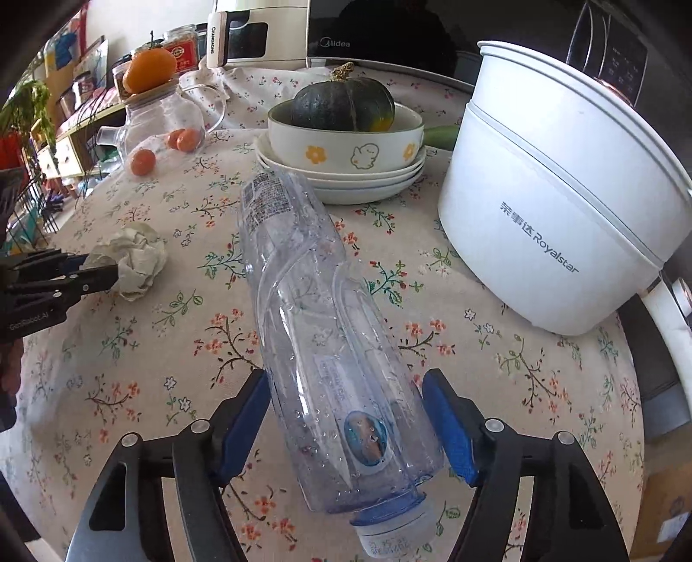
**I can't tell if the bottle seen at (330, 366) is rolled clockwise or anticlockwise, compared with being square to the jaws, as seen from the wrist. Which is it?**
anticlockwise

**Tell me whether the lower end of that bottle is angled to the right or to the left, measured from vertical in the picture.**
to the right

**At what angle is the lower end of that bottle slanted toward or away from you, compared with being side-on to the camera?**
35° toward me

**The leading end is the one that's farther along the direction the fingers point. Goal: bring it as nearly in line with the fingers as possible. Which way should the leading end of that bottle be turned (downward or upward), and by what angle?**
turn it 44° downward

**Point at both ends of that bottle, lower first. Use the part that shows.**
(409, 553) and (265, 171)

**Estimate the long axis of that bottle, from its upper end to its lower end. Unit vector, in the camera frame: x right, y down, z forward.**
x=0.35, y=0.75, z=-0.56

